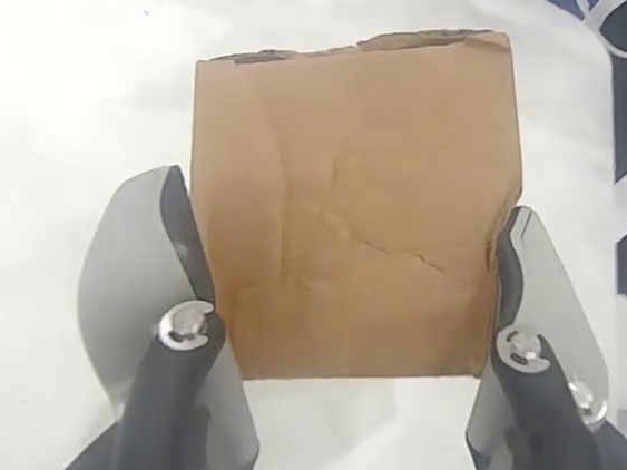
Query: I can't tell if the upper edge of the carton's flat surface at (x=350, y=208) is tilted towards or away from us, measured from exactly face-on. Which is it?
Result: Away from us
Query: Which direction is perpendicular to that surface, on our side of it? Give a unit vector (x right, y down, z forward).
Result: (-0.19, -0.21, -0.96)
